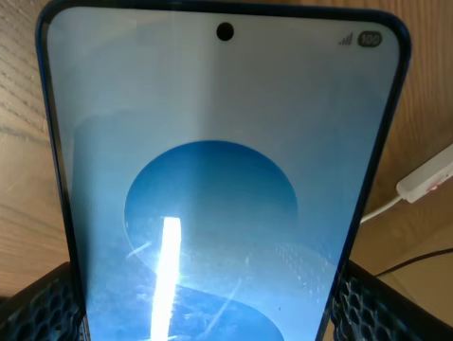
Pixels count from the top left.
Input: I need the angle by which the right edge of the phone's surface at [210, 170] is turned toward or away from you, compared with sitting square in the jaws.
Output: toward me by 1°
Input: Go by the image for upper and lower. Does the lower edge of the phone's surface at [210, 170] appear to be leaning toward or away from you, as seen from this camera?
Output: away from me
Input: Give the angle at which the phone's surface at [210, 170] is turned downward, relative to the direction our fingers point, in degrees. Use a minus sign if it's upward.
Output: -3
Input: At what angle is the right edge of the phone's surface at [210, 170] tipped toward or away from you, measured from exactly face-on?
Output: away from me by 1°
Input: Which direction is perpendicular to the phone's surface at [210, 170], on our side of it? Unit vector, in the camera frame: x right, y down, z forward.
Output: x=0.06, y=0.39, z=-0.92
